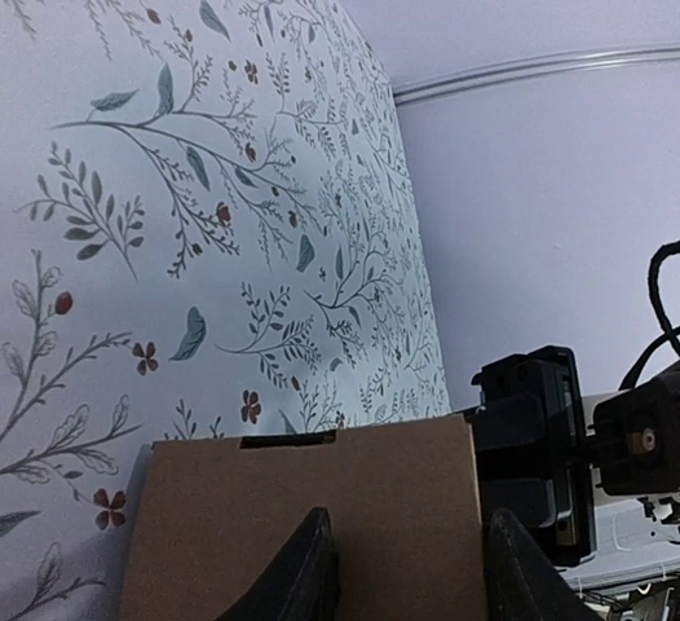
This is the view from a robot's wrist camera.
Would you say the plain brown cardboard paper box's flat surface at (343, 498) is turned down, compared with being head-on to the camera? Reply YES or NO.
NO
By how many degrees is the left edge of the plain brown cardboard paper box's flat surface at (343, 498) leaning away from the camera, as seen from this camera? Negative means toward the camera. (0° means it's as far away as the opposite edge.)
22
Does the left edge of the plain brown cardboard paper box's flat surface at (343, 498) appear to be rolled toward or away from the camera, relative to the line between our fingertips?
away from the camera
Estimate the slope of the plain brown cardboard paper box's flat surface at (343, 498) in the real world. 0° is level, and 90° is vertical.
88°
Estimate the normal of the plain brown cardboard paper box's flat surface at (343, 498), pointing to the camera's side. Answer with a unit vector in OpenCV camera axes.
[-0.36, -0.60, -0.72]
